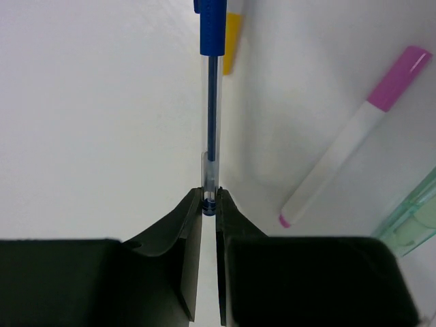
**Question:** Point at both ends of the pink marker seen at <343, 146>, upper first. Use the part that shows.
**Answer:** <421, 48> and <281, 224>

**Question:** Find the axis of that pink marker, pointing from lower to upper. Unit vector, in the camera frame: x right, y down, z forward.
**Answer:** x=0.37, y=-0.75, z=-0.55

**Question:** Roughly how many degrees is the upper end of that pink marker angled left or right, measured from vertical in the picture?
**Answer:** 38° right

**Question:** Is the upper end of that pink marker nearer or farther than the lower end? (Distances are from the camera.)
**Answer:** nearer

